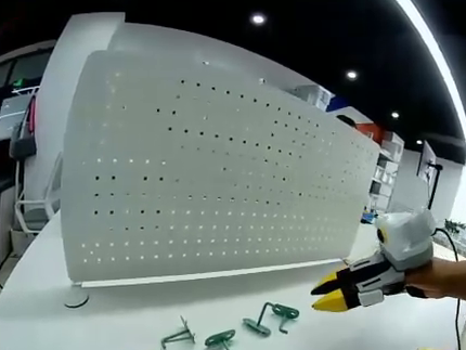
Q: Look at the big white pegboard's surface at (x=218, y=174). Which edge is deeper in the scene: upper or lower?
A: lower
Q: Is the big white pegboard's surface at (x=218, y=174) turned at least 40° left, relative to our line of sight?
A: no
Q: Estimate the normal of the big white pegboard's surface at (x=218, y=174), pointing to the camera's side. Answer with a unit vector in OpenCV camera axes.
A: [0.41, 0.14, -0.90]
